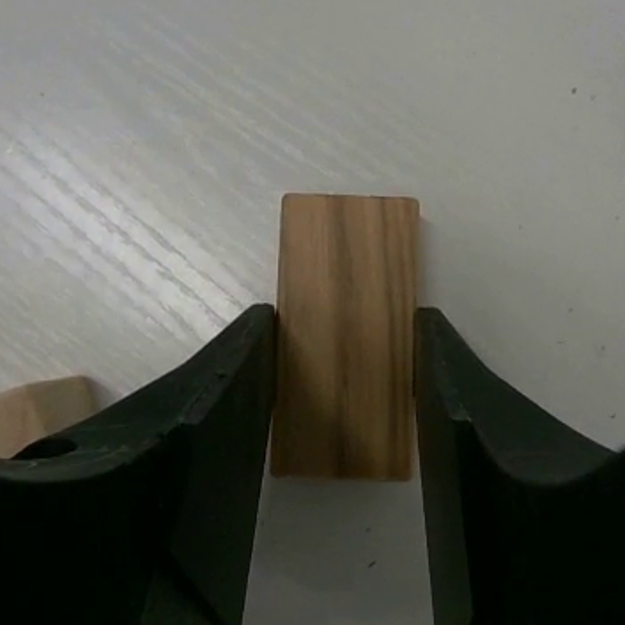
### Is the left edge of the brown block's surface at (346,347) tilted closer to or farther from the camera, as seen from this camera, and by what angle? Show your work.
Normal (right, down, forward): x=-0.08, y=-0.02, z=-1.00
Result: Farther from the camera by 2°.

